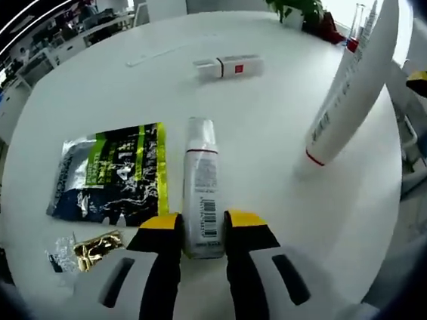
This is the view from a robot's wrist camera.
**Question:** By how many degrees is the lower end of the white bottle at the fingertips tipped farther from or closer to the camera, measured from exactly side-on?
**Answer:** Closer by 34 deg

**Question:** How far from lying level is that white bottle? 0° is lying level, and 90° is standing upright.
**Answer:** 7 deg

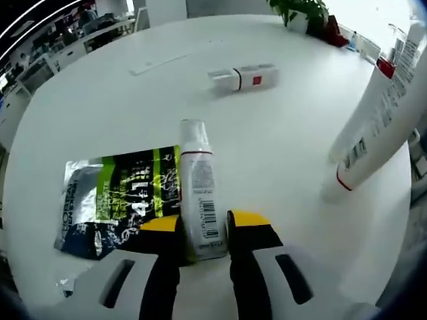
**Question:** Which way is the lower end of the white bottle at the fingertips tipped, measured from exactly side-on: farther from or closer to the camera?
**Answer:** Closer

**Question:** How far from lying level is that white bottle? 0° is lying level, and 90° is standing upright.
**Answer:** 1 deg

